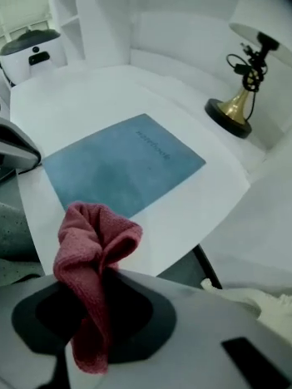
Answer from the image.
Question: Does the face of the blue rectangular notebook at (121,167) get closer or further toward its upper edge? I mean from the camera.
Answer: Further

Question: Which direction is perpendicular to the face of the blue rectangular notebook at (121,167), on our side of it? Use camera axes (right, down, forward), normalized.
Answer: x=0.24, y=-0.44, z=-0.86

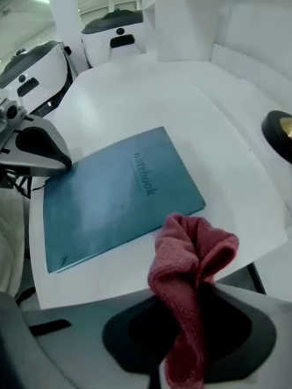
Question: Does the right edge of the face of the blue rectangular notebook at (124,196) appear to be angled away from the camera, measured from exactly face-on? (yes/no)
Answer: No

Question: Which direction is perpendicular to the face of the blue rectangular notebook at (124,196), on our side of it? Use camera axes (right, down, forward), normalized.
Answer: x=-0.26, y=-0.44, z=-0.86

